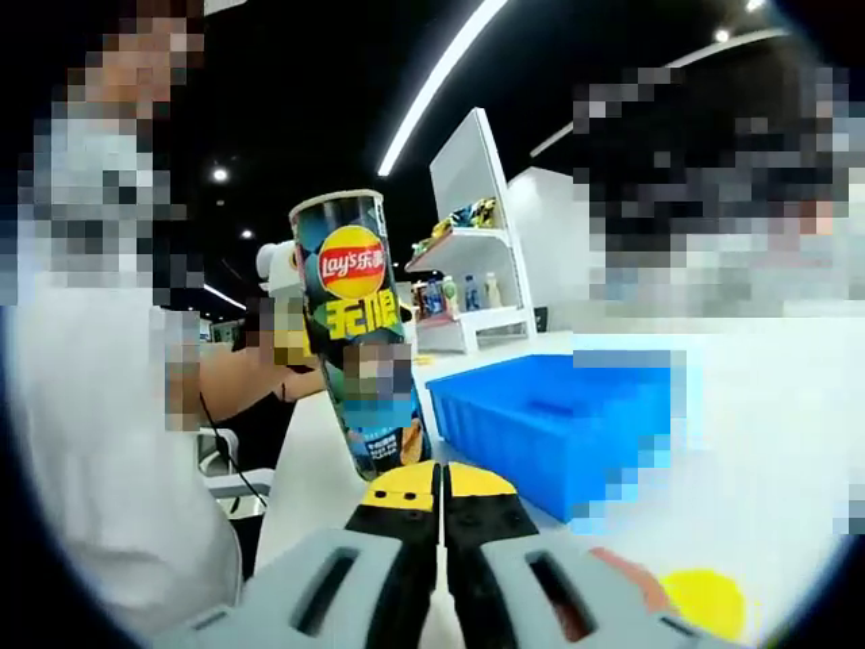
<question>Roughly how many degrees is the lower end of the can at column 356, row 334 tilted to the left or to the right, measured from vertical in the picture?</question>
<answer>Right by 11°.</answer>
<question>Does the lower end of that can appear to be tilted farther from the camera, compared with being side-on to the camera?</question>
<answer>Yes.</answer>
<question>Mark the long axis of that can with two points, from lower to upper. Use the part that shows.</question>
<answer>column 390, row 474 and column 337, row 192</answer>
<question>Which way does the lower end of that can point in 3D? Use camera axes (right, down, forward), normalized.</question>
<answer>x=0.13, y=0.97, z=0.20</answer>
